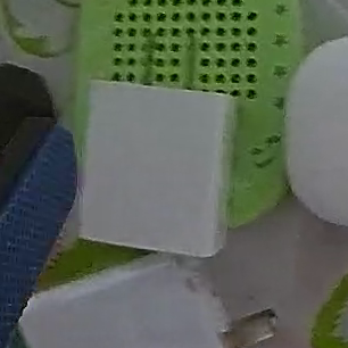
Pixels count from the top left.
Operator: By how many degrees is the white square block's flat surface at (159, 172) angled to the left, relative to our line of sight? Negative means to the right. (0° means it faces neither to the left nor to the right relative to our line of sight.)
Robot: 16
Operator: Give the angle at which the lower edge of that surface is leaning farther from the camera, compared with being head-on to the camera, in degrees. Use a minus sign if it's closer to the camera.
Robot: 2
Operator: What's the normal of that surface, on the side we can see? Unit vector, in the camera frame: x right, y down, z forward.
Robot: x=-0.25, y=0.04, z=-0.97
